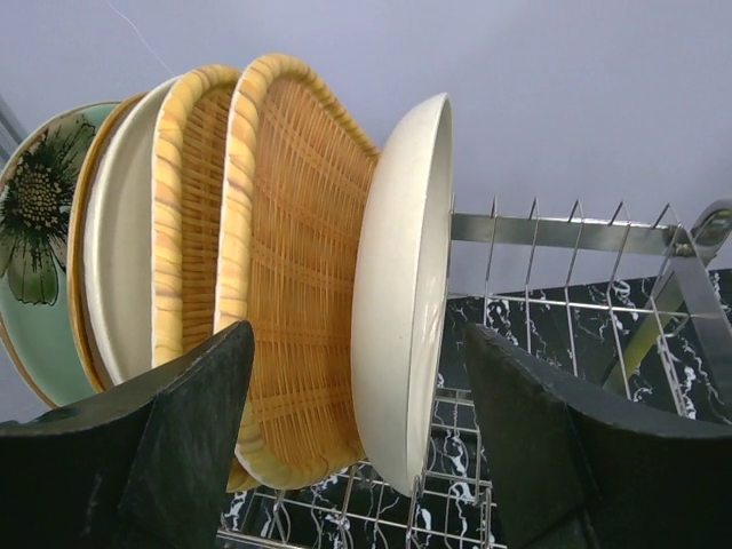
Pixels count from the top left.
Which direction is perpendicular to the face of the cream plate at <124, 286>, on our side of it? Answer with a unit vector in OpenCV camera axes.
[0.56, -0.07, -0.82]
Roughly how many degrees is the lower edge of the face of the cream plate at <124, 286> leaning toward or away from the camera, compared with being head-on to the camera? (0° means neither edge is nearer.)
3 deg toward the camera
